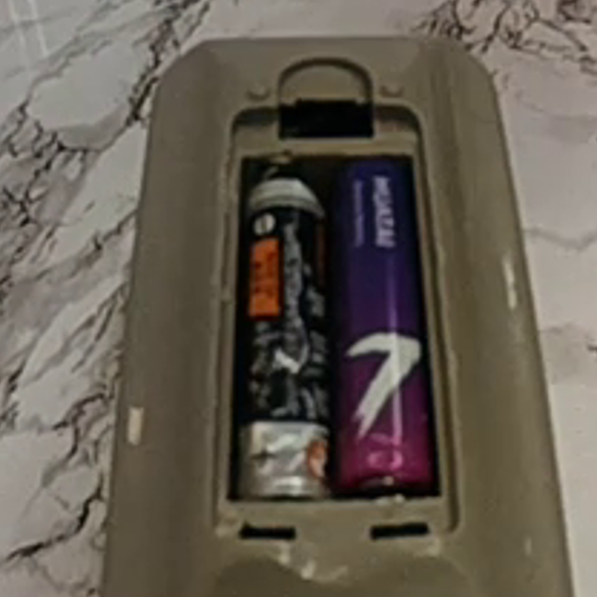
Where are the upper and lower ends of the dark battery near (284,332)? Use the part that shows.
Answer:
(288,165) and (281,499)
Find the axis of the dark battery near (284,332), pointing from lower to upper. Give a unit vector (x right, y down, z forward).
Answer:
[0.01, -0.85, 0.53]
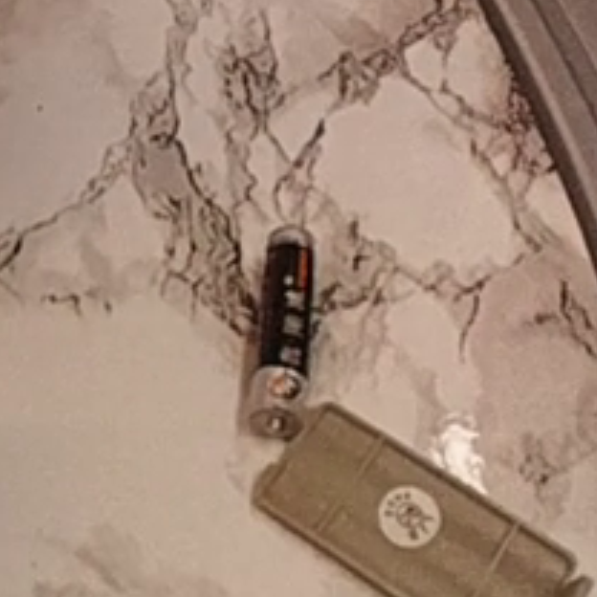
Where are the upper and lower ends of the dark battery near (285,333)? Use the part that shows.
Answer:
(294,228) and (271,437)
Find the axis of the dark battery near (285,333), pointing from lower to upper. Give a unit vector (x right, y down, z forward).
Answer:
[0.08, -0.81, 0.59]
